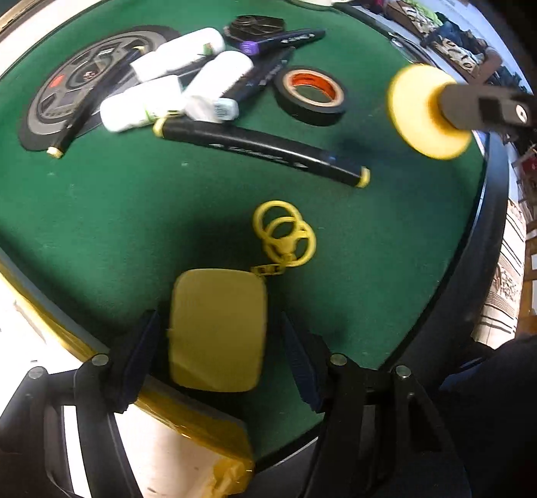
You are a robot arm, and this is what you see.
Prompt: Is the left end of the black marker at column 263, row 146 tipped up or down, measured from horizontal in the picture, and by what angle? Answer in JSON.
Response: {"direction": "up", "degrees": 14}

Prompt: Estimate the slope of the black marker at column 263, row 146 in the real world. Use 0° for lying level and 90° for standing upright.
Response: 0 degrees

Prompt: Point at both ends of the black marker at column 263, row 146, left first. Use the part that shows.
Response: column 153, row 127 and column 369, row 181

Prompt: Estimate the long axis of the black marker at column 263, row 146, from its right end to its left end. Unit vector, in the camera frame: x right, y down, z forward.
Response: (-0.96, -0.28, -0.07)

